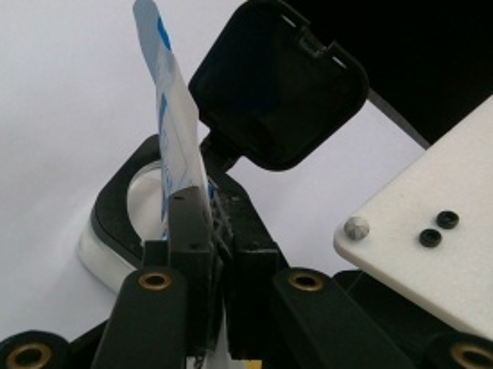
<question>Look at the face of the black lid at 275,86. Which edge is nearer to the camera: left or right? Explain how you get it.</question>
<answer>Normal (right, down, forward): [-0.27, 0.51, -0.81]
Result: right</answer>
